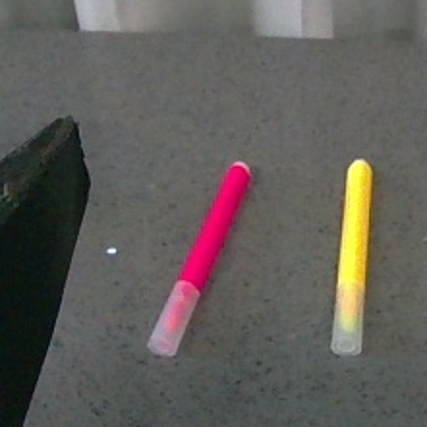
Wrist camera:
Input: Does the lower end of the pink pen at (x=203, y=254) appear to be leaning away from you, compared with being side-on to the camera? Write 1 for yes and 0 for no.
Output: 0
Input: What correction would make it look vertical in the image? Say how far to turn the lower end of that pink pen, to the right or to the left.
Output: turn it 24° right
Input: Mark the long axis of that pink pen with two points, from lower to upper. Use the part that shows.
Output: (x=158, y=354) and (x=244, y=163)
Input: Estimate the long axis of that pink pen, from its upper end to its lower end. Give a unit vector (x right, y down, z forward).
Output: (-0.33, 0.70, -0.63)
